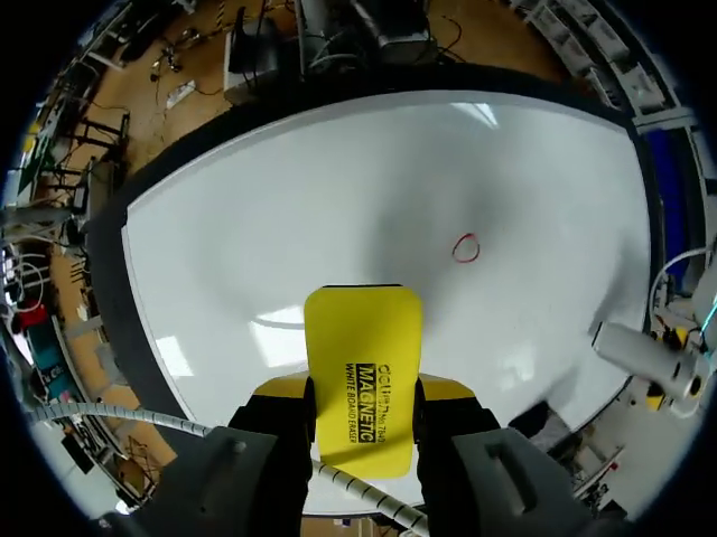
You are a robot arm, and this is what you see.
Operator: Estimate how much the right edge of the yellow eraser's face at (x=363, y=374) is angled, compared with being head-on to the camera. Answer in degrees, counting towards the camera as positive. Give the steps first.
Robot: Normal (right, down, forward): x=-0.02, y=-0.05, z=-1.00
Result: 0
